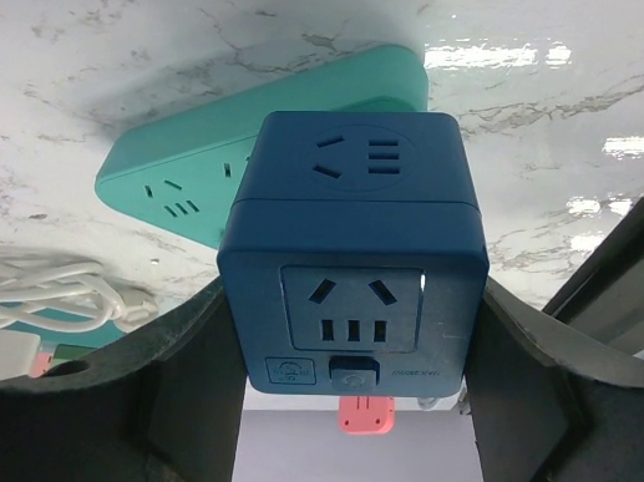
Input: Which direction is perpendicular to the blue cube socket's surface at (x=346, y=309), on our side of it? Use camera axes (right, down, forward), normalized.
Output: (-0.09, 0.65, -0.76)
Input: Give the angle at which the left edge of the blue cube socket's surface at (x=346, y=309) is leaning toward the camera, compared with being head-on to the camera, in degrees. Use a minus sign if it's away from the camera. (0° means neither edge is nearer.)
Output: -4
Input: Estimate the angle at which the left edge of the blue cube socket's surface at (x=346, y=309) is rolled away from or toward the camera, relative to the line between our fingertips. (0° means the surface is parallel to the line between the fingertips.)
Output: 2 degrees away.
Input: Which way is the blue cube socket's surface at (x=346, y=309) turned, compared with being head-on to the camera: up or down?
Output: Down.
